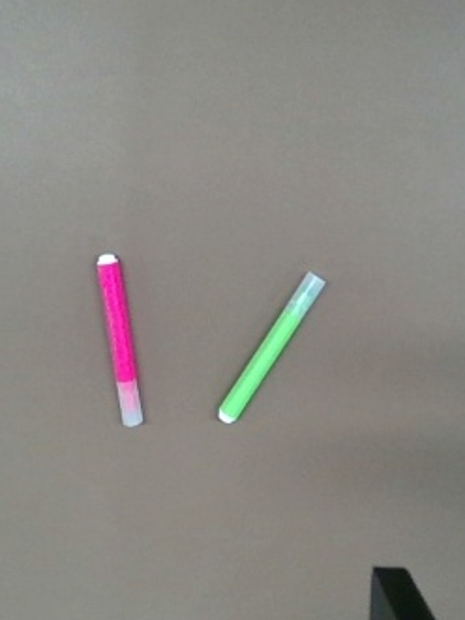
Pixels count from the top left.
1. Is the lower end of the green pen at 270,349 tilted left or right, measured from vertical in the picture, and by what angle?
Left by 33°
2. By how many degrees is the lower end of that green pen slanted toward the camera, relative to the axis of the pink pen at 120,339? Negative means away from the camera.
4
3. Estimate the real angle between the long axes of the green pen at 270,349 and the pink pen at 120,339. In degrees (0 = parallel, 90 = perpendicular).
38°
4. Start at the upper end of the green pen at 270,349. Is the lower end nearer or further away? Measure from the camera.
Further away
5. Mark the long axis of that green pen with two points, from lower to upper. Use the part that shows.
223,422 and 317,275
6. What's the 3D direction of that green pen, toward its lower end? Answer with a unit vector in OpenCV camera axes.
[-0.53, 0.84, 0.13]
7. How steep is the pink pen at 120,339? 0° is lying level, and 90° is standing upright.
0°
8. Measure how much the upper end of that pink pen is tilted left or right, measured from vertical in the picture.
Left by 8°
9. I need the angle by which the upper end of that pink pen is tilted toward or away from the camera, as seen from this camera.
Toward by 11°
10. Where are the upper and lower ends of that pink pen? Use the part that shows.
108,253 and 133,426
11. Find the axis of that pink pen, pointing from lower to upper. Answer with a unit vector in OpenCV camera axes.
[-0.11, -0.98, -0.17]
